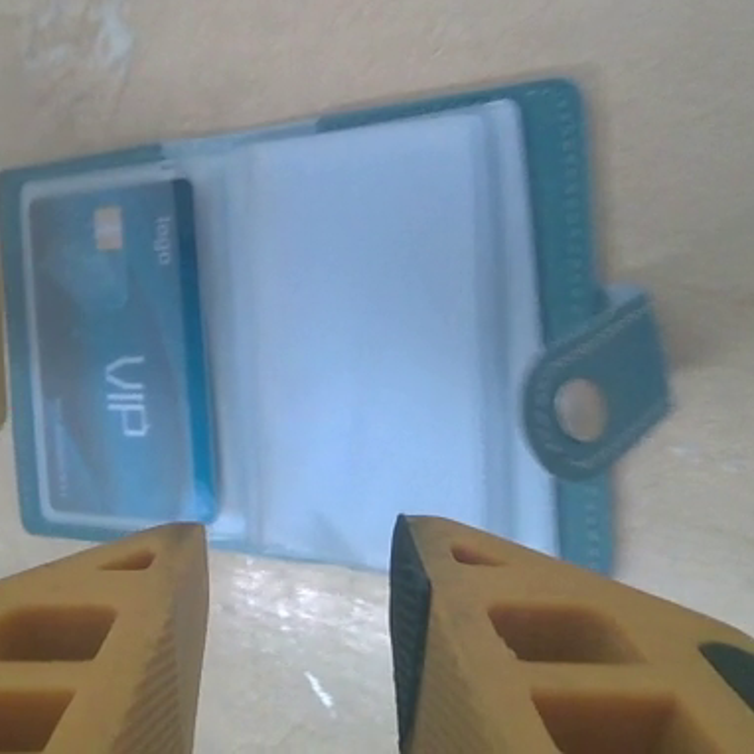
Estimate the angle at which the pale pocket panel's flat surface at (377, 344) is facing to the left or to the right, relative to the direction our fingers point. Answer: 29° to the left
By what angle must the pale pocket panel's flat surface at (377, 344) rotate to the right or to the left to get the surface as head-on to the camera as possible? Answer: turn it 21° to the right
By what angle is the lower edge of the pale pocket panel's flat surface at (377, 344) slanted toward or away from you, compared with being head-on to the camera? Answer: 5° away from me
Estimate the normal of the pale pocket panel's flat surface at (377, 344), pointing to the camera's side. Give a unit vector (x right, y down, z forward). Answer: [-0.36, 0.12, -0.92]
